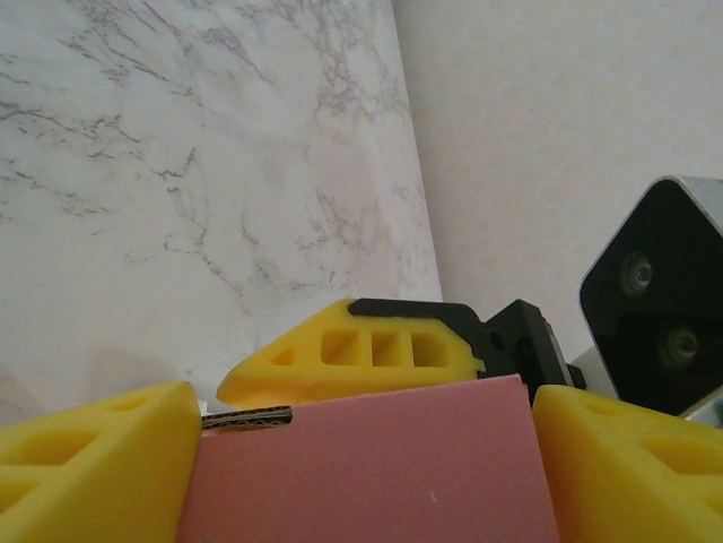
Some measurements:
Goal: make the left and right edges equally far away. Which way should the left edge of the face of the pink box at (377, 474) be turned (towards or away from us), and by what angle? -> turn it towards us by 7 degrees
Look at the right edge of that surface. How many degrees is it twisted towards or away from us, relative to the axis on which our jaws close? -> towards by 8 degrees
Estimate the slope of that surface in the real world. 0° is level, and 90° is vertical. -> 78 degrees
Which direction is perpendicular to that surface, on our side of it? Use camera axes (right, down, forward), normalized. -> (-0.15, -0.49, -0.86)
